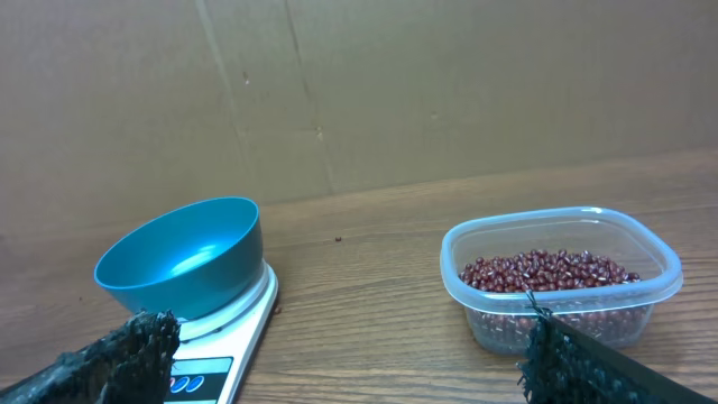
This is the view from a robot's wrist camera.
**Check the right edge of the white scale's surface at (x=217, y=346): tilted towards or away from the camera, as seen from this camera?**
Towards the camera

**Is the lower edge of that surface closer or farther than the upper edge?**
Closer

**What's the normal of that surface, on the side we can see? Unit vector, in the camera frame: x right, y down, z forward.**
x=-0.17, y=-0.86, z=-0.49

